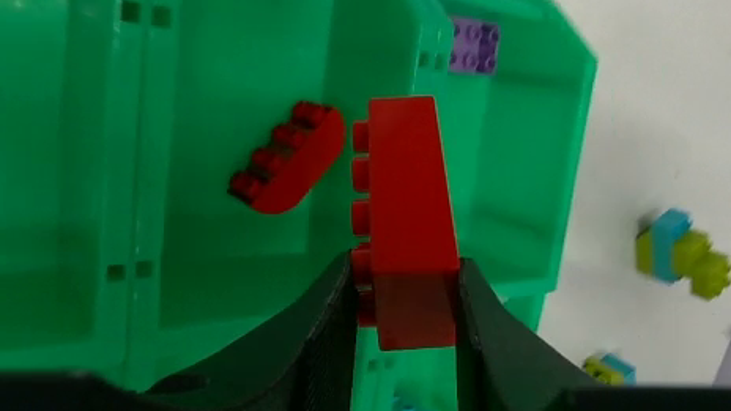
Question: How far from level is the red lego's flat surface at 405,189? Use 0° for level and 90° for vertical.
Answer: 66 deg

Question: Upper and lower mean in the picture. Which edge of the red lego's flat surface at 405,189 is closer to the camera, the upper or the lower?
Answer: Lower

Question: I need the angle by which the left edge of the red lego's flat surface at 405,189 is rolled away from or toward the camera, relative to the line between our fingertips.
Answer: Toward by 1 deg

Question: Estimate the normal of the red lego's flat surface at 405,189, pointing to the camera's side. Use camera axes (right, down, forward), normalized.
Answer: [-0.07, -0.63, -0.77]

